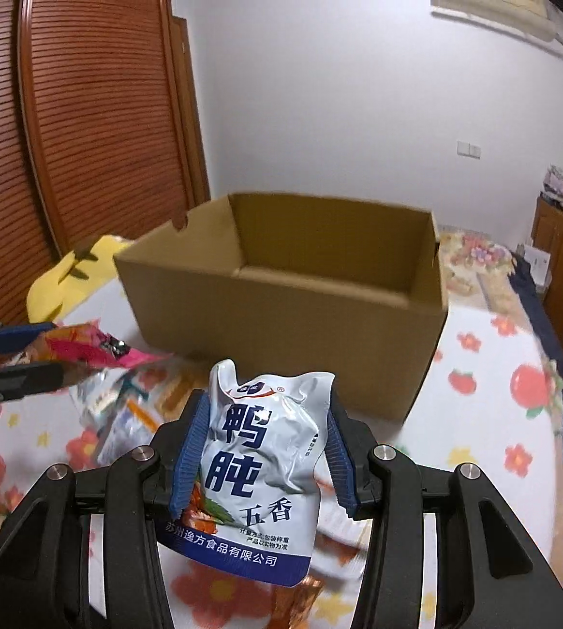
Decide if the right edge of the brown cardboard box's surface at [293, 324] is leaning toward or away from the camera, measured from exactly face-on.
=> toward
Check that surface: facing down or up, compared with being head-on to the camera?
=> down
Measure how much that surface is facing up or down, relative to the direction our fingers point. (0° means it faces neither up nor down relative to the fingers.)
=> 28 degrees down
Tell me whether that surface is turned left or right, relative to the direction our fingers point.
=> left
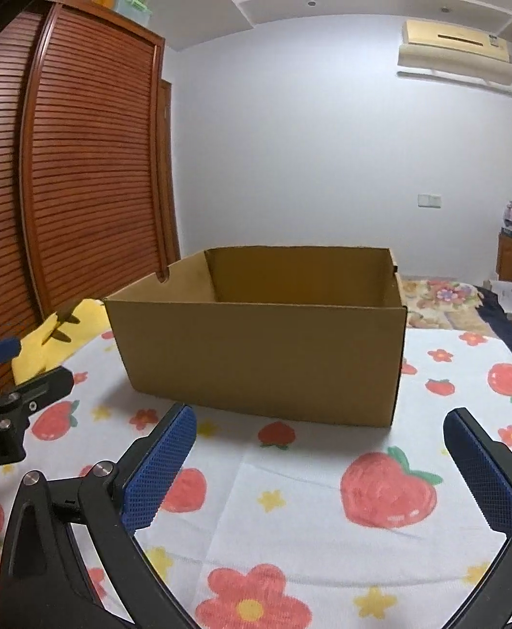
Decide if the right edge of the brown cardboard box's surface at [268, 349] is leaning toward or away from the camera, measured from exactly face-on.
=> toward
